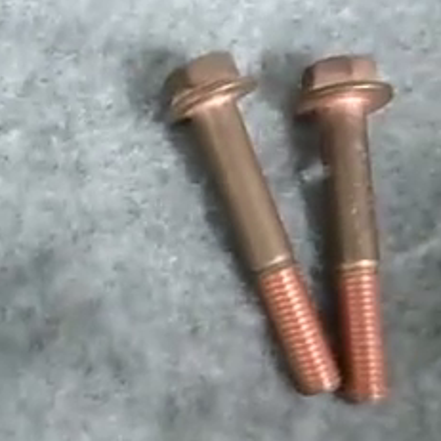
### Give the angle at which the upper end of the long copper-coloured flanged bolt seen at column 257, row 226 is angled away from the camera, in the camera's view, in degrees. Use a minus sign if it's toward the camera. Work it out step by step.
Ends: upper column 193, row 60; lower column 322, row 393
Axis, lower to upper (right, down, forward): [-0.36, -0.93, 0.08]
Result: 3

